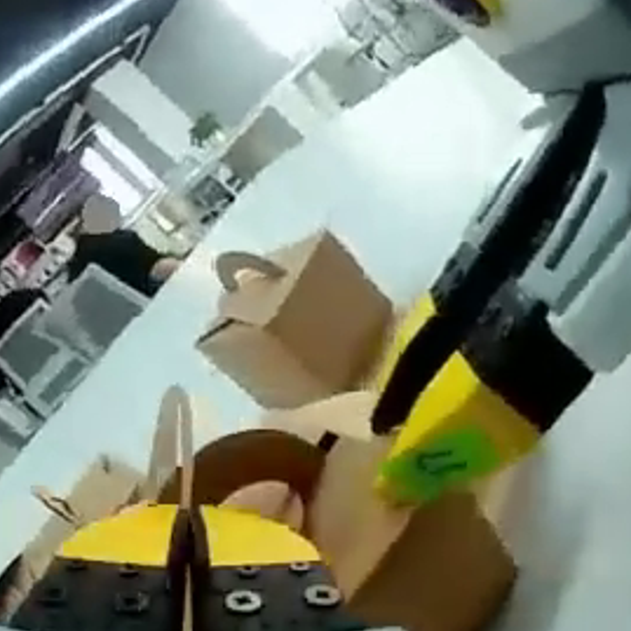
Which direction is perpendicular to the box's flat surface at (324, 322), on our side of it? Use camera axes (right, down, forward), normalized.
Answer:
x=0.54, y=-0.05, z=-0.84
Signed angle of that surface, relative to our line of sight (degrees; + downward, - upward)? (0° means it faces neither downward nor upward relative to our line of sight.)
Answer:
-2
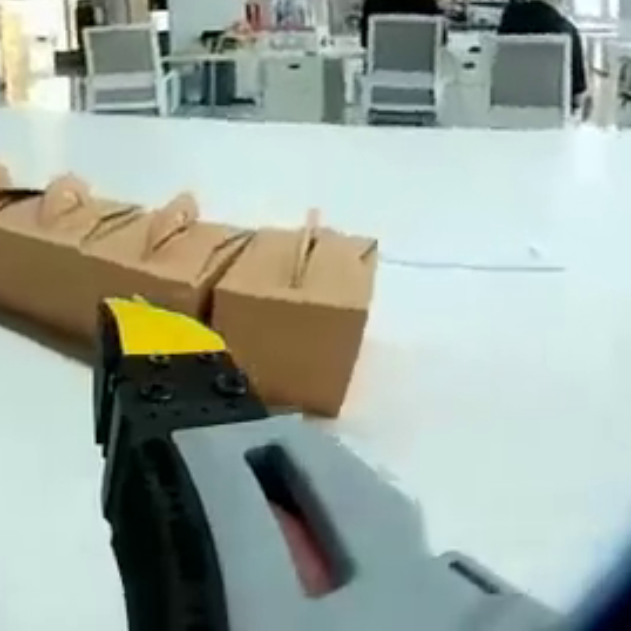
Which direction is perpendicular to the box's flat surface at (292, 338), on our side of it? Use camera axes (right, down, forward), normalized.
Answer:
x=-0.14, y=0.53, z=-0.84
